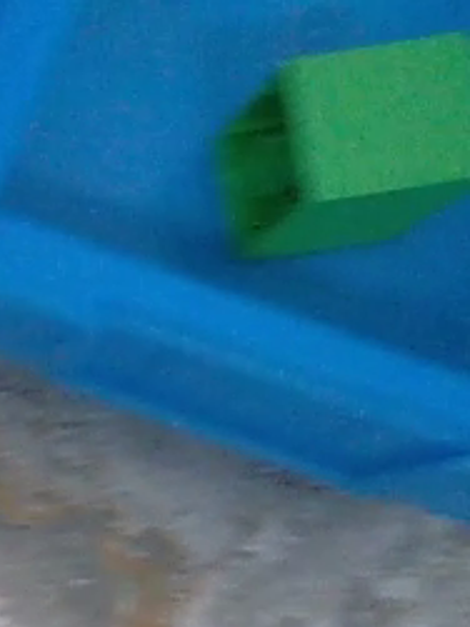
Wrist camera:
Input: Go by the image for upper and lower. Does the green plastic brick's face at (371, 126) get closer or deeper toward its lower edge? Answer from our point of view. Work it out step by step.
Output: Normal (right, down, forward): [0.42, -0.30, -0.85]
Result: Closer
